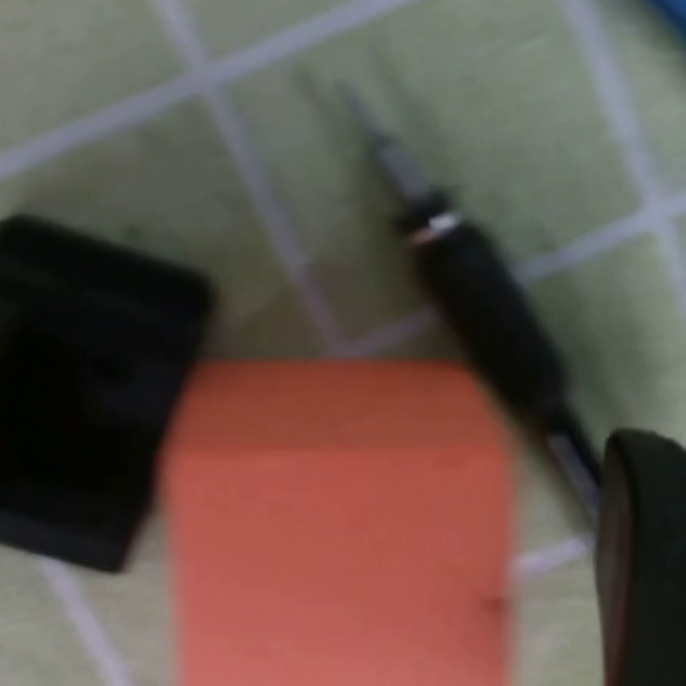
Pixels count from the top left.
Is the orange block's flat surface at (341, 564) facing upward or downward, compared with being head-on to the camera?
down
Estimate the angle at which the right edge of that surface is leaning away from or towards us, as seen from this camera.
4 deg away
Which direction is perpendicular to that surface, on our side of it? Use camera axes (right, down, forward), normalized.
(0.06, 0.19, -0.98)
